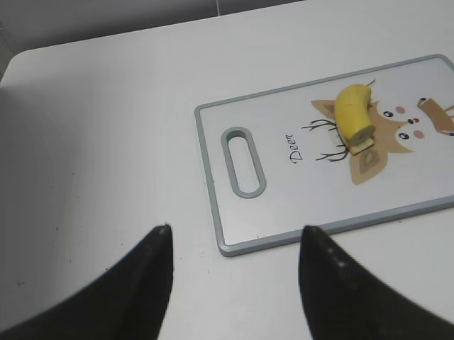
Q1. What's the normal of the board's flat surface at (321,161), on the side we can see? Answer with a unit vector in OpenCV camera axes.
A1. x=-0.10, y=-0.58, z=-0.81

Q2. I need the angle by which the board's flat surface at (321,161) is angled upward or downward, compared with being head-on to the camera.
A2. Up by 37°.

